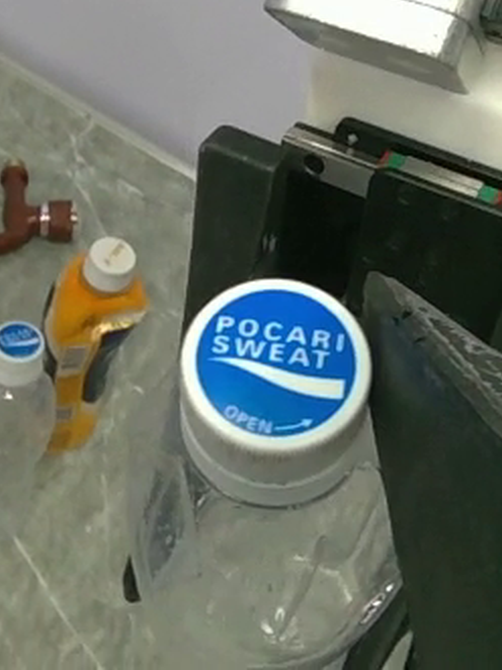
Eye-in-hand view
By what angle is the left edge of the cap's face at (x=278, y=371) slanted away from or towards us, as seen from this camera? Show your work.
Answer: Normal (right, down, forward): [0.03, -0.40, -0.91]
Result: 4 degrees towards
